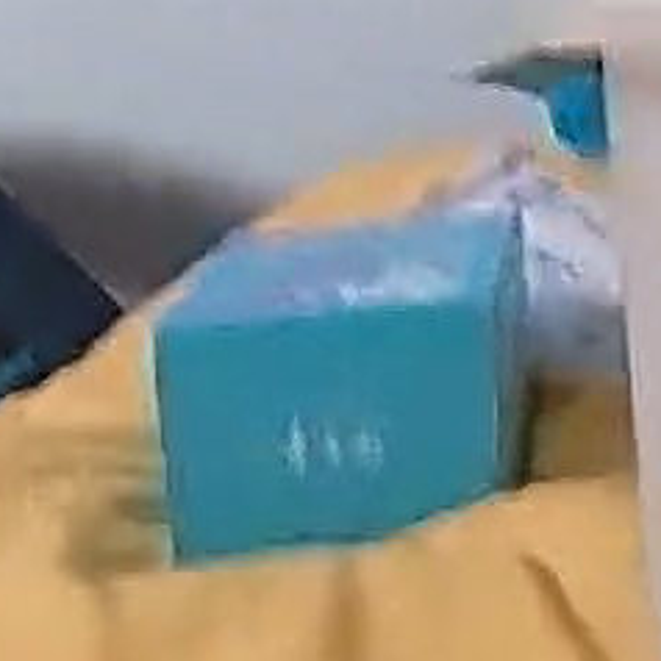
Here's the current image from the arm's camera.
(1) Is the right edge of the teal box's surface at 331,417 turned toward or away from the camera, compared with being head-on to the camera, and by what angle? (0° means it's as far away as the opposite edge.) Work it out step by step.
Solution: Normal (right, down, forward): x=-0.16, y=0.12, z=-0.98
Result: 9 deg toward
